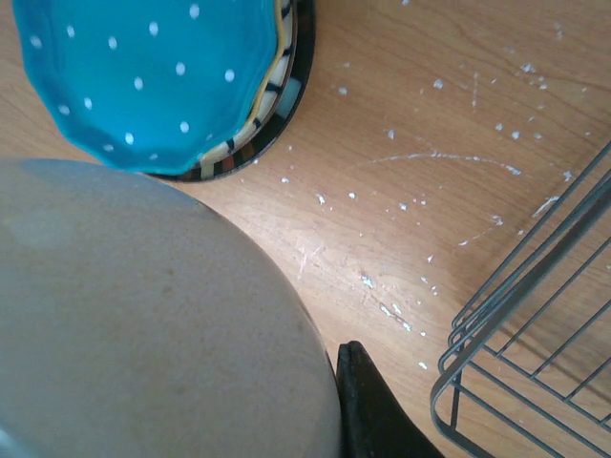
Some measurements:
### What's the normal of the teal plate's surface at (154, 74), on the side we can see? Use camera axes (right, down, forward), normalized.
[-0.28, 0.22, -0.94]

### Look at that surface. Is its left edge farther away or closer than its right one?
Farther away.

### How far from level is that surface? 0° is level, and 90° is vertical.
5°.

